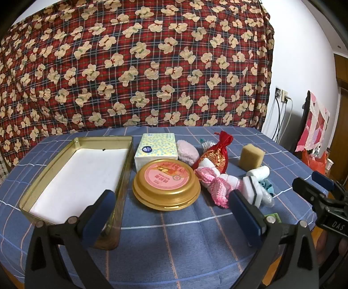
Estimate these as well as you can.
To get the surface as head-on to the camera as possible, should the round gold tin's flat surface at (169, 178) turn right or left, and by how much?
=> turn it 4 degrees left
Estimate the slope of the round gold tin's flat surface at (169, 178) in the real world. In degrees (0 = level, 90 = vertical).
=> 1 degree
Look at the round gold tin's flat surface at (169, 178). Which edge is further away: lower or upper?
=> the upper edge
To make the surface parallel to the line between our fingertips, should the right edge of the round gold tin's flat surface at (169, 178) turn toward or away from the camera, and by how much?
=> turn it 3 degrees toward the camera
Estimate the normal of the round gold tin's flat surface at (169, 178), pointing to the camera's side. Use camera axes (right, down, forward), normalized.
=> [0.07, -0.89, -0.45]
